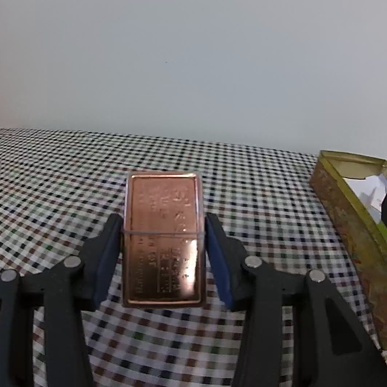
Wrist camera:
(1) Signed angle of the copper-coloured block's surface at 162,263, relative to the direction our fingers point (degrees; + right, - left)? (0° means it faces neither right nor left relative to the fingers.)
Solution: -4
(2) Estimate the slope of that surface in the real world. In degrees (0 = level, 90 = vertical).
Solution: 35°.
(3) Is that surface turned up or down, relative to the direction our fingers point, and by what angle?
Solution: 41° up.
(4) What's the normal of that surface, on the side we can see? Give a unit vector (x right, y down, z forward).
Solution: (0.08, -0.30, -0.95)
